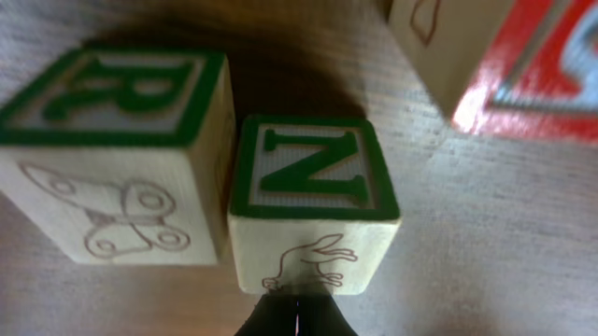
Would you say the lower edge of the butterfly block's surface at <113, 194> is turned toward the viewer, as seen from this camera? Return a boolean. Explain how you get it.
Normal (right, down, forward): (0.04, 0.68, -0.74)
Result: false
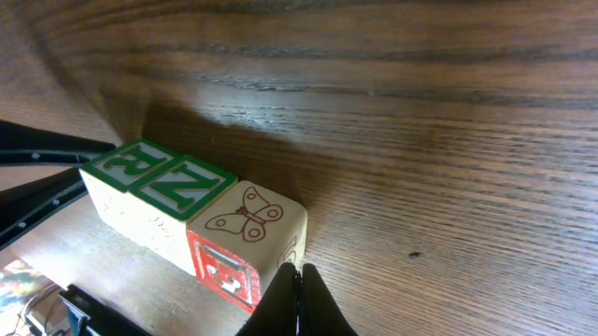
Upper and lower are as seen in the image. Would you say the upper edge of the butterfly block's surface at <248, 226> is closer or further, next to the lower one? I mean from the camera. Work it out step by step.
Normal (right, down, forward): (0.05, -0.75, -0.66)
Result: further
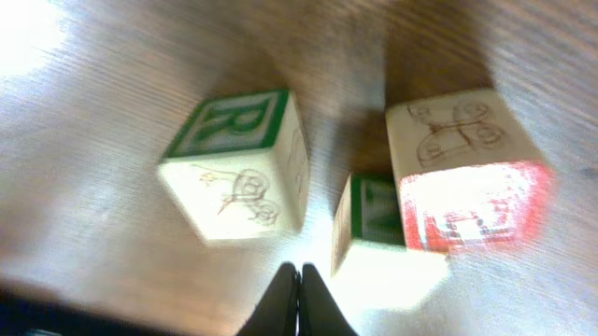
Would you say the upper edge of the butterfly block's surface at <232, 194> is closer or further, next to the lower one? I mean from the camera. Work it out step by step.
Normal (right, down, forward): (-0.09, 0.62, -0.78)
Result: closer
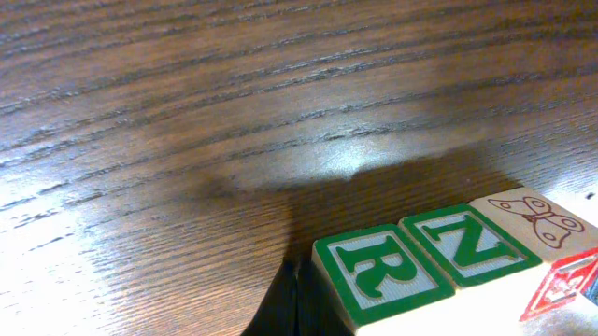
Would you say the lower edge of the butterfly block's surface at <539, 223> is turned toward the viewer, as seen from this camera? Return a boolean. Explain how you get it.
Normal (right, down, forward): (0.00, -0.84, -0.54)
Result: true
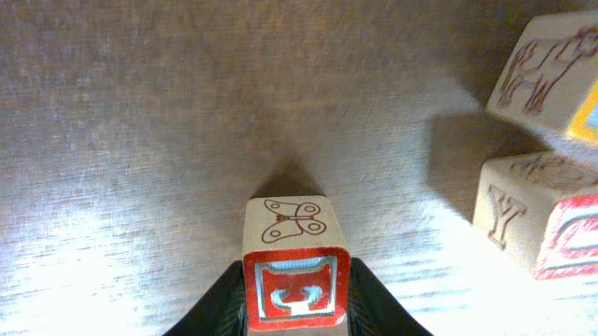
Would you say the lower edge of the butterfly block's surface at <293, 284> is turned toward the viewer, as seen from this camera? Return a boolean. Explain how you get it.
Normal (right, down, forward): (0.07, 0.33, -0.94)
Result: false
